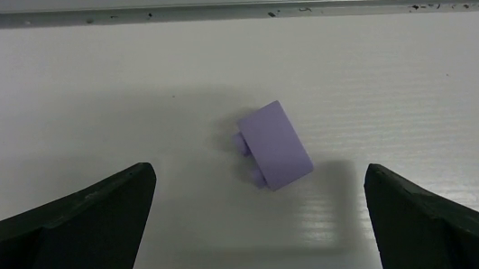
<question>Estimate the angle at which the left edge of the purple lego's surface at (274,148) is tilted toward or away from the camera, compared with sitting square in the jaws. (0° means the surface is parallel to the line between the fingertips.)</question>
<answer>1° toward.</answer>
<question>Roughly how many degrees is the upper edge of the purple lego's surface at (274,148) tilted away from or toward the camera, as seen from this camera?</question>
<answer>6° away.</answer>
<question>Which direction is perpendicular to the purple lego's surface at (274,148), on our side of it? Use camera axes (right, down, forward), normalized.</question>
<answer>(-0.08, -0.14, -0.99)</answer>
